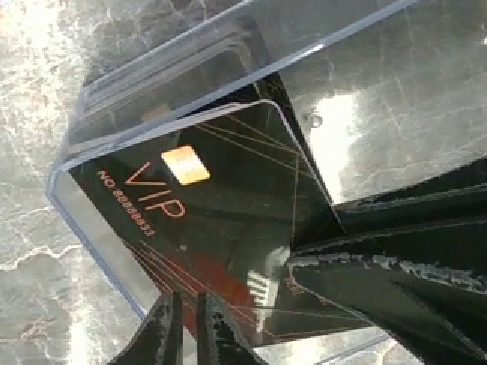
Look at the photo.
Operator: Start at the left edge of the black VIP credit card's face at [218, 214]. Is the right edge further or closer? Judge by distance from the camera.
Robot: Closer
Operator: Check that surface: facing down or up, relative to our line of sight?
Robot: Down
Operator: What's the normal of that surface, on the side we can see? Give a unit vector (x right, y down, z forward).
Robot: [-0.16, 0.60, -0.78]
